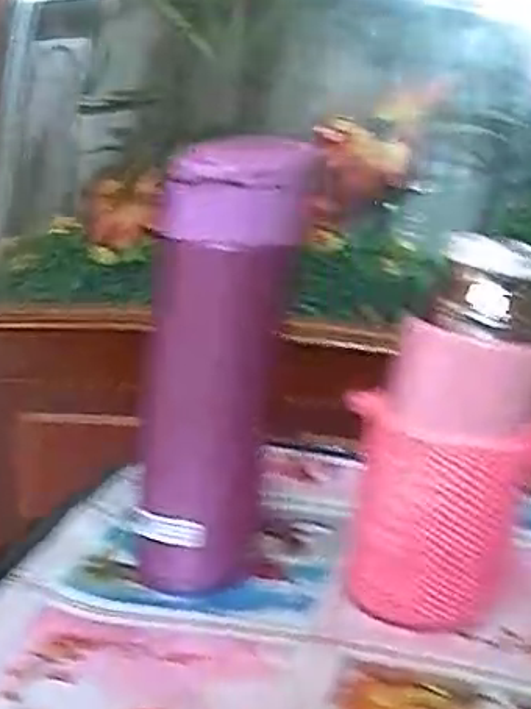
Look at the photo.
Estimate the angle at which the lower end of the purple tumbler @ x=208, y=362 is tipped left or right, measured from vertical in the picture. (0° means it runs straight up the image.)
5 degrees left.
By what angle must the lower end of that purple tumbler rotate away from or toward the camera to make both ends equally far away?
Turn it 12 degrees toward the camera.
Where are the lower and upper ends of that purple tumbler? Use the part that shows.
x=196, y=594 and x=234, y=136
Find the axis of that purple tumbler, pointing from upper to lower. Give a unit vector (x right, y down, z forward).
(-0.07, 0.98, 0.19)
